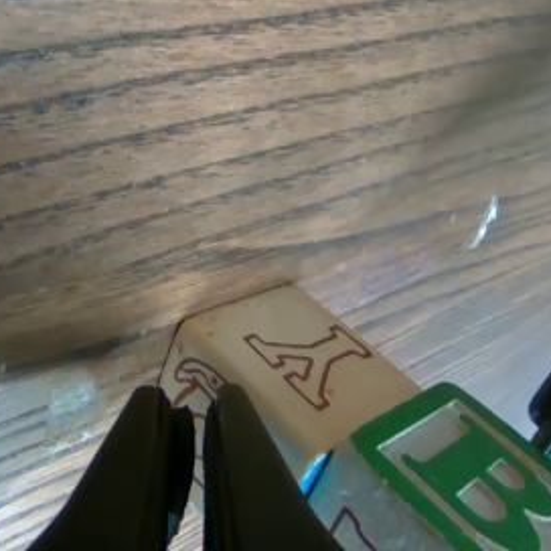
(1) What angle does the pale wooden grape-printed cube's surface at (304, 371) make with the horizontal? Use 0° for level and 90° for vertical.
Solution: 88°
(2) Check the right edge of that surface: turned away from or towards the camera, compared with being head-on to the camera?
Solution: Away
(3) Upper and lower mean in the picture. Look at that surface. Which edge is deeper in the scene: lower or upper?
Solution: Upper
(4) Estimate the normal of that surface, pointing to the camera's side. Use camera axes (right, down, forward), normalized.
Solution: [0.28, -0.80, -0.52]
